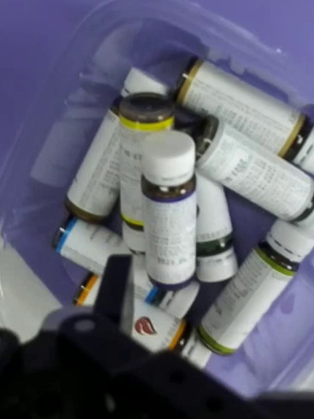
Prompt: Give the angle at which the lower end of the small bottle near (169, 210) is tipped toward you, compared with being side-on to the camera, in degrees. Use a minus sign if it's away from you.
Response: -38

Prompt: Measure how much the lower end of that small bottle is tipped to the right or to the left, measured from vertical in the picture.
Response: 2 degrees right

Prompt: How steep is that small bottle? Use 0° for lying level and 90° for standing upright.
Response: 20 degrees

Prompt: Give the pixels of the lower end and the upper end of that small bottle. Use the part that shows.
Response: (171, 289) and (166, 130)

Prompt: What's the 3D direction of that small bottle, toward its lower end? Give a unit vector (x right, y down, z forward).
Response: x=0.04, y=0.80, z=0.60

